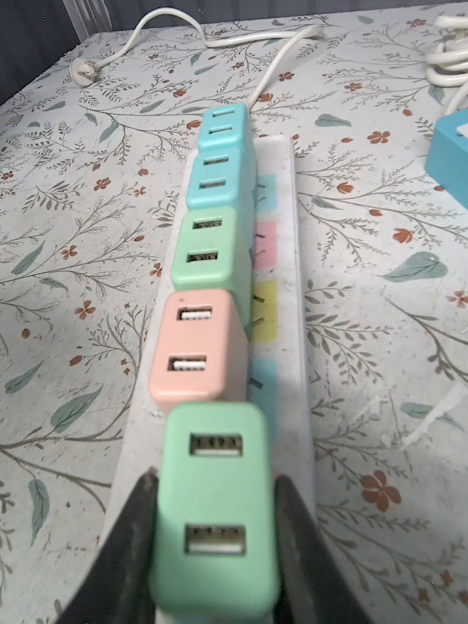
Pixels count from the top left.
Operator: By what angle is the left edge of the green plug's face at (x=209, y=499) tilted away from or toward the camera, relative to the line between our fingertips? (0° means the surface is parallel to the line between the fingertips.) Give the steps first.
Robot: Normal (right, down, forward): [0.04, -0.62, -0.78]
Line between the fingertips: [1.00, -0.01, 0.05]
Result: 0°
